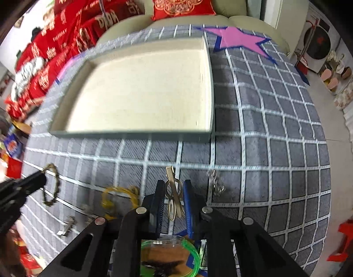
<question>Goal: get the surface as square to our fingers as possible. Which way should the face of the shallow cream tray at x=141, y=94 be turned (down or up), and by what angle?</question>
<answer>Turn it 31° down.</answer>
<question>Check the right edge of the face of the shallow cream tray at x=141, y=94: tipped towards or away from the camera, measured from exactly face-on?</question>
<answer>Towards.</answer>
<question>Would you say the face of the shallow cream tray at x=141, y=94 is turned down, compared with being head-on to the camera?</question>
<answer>No.</answer>
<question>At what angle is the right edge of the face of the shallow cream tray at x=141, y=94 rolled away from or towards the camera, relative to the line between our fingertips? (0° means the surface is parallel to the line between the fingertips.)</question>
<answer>9° towards.</answer>
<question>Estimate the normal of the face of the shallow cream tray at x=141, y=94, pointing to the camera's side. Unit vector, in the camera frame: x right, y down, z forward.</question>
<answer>[-0.12, -0.36, -0.92]</answer>
